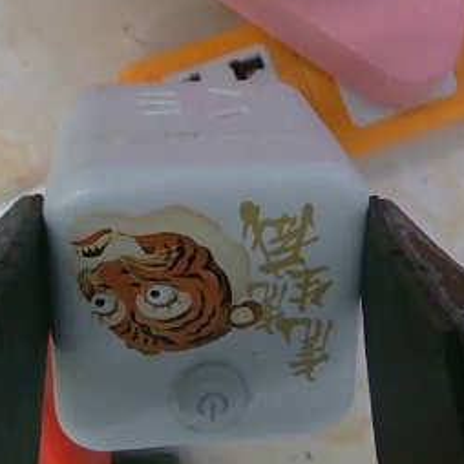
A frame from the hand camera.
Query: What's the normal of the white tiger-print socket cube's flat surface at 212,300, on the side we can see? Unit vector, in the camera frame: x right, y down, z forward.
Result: x=0.14, y=0.43, z=-0.89
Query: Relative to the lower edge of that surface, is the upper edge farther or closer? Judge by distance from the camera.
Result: Closer.
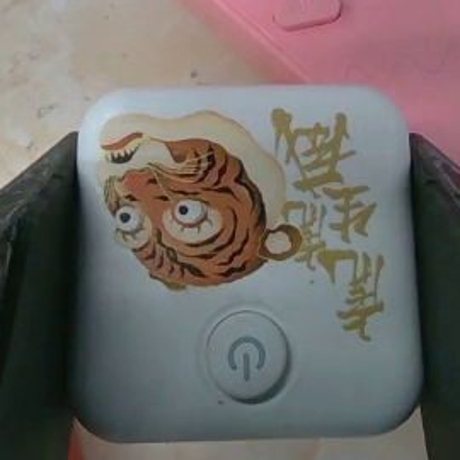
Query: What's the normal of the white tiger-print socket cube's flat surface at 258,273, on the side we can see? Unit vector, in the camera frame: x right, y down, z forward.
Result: x=-0.02, y=-0.04, z=-1.00
